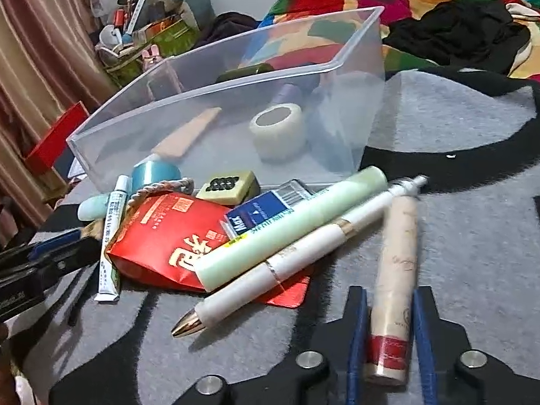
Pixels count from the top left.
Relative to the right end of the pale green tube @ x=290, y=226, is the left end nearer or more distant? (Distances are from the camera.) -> Nearer.
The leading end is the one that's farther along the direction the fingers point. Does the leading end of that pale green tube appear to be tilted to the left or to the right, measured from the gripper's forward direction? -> To the right.
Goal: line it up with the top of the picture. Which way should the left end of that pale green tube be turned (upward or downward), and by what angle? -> Turn it 29 deg upward.
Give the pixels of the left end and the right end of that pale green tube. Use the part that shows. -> x=199, y=280 and x=384, y=175
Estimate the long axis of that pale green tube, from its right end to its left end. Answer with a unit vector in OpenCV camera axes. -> (-0.86, 0.44, -0.26)
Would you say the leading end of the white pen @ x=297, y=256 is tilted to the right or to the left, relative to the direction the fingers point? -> To the right.
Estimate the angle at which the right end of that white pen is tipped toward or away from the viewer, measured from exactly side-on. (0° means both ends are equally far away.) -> 13 deg away from the viewer.
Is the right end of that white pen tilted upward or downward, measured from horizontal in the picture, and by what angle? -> 33 deg upward.
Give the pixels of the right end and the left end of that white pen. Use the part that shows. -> x=425, y=175 and x=173, y=337
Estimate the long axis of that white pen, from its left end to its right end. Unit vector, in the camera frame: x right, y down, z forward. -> (0.86, -0.48, 0.19)
